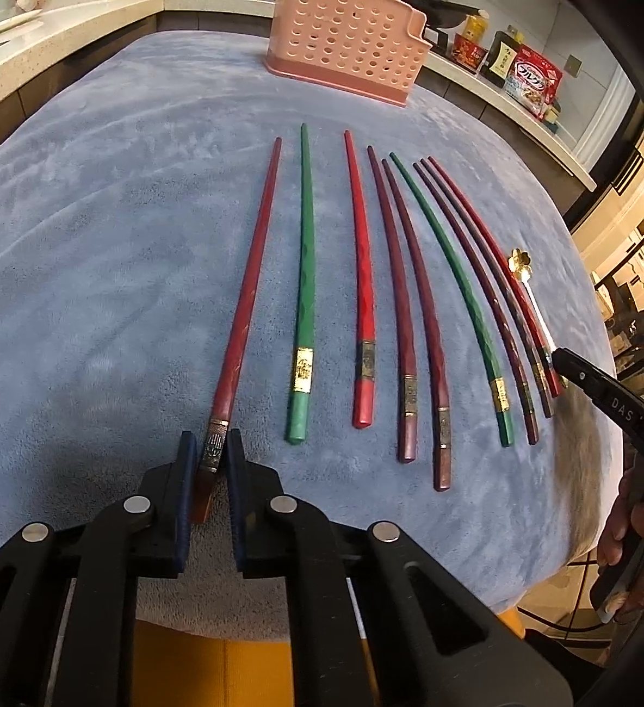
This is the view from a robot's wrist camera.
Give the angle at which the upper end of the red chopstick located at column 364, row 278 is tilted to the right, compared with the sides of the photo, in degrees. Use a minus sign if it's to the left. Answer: -3
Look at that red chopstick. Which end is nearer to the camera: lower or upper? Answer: The lower end
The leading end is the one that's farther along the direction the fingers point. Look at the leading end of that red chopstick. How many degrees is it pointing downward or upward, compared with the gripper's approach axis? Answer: Upward by 51°
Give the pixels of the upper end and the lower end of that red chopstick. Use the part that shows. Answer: column 346, row 130 and column 361, row 428
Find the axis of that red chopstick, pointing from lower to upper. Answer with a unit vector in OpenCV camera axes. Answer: x=0.08, y=-0.89, z=0.44
